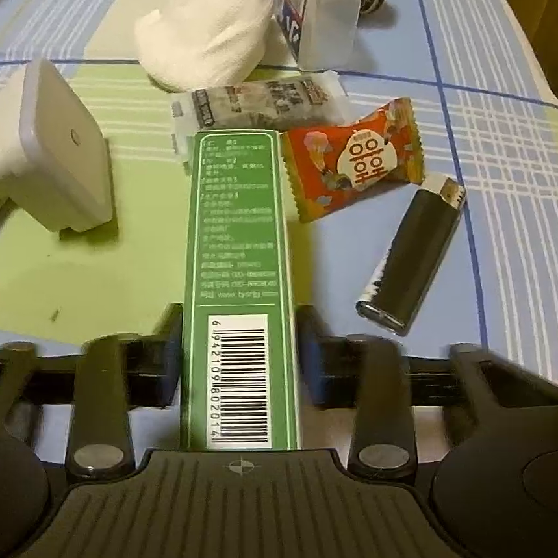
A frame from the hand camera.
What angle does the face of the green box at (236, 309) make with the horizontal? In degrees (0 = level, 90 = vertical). 3 deg
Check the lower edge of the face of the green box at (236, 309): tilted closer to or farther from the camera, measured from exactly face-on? closer
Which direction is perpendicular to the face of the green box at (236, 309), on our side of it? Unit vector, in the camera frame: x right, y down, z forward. x=0.03, y=-0.47, z=-0.88
